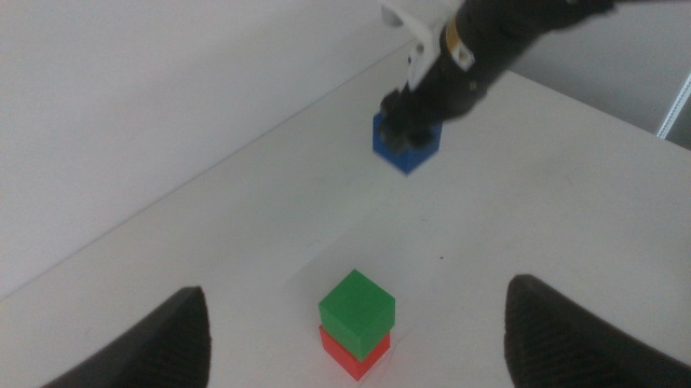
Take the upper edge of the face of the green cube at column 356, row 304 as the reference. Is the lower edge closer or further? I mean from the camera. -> Closer.
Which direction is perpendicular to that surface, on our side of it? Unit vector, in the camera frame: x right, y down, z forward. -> [-0.06, -0.55, -0.83]
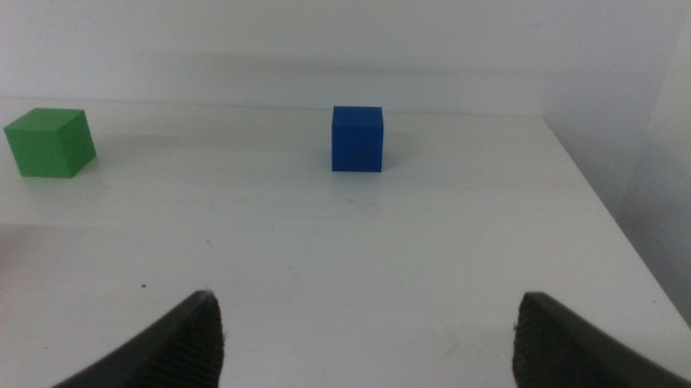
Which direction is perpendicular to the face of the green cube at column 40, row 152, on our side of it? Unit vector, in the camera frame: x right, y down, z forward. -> [-0.03, 0.53, -0.85]
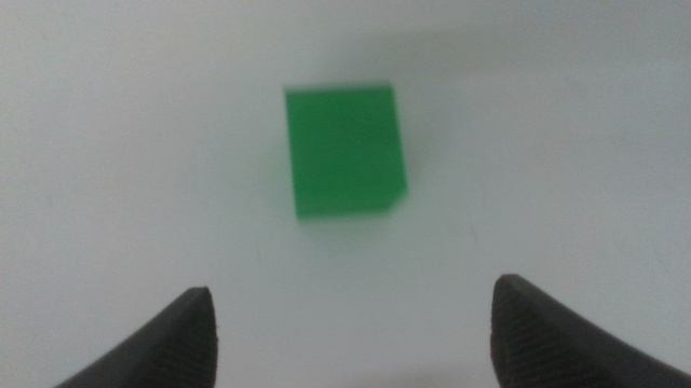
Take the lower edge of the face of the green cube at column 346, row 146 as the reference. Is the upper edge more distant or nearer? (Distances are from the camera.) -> More distant.
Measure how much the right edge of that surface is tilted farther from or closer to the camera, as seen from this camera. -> Farther by 4°.
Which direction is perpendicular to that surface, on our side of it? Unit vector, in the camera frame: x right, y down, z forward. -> [0.07, -0.22, -0.97]
